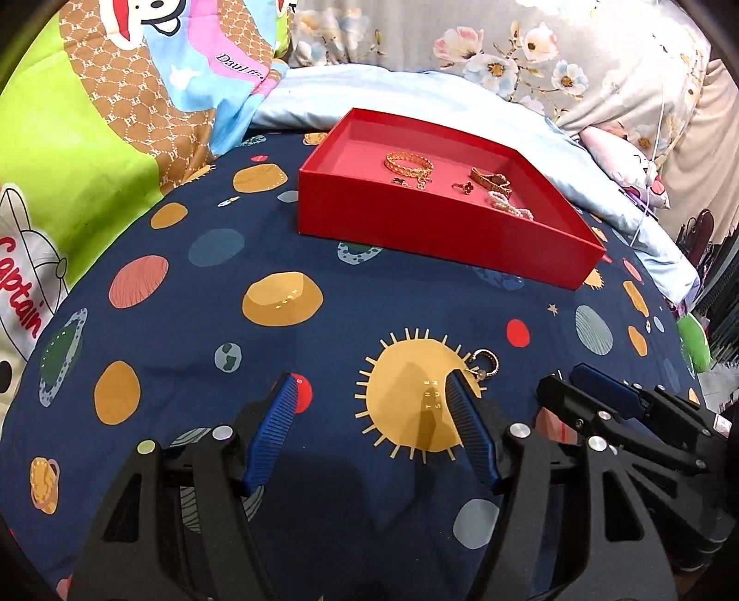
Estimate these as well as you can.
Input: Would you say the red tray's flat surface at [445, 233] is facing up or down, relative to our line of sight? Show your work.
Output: Normal (right, down, forward): x=-0.09, y=0.76, z=-0.65
Result: Down
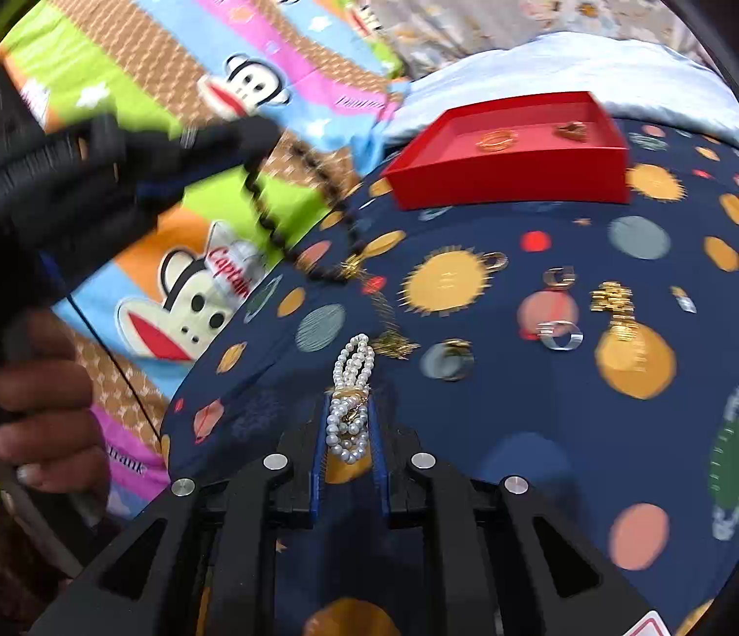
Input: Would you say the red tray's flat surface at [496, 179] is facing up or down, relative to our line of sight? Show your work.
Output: Normal (right, down, forward): x=-0.46, y=0.80, z=-0.39
Result: Down
